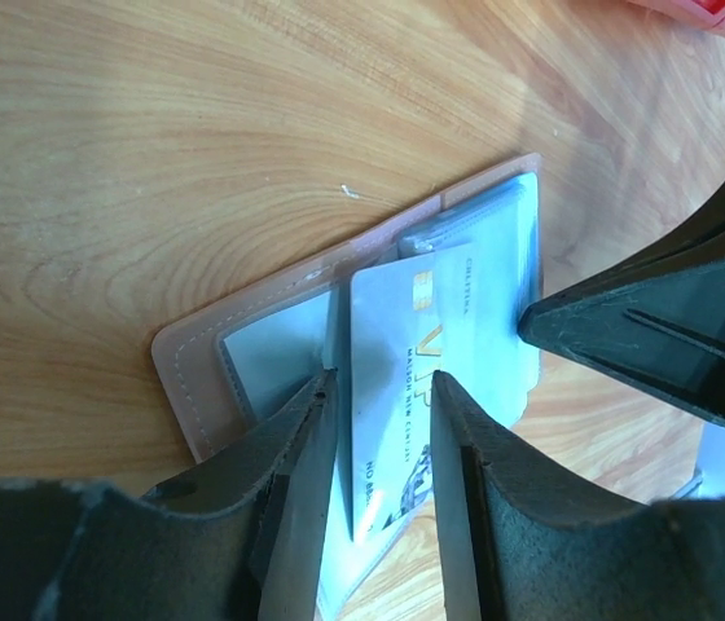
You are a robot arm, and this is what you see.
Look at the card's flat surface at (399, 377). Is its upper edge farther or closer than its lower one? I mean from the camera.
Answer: closer
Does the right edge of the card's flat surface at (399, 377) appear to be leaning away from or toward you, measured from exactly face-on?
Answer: away
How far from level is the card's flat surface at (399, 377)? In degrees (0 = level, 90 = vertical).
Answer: 2°
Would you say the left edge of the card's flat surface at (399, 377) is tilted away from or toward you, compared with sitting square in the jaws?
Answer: toward
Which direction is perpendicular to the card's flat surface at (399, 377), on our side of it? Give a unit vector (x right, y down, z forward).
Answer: x=0.71, y=0.18, z=-0.68
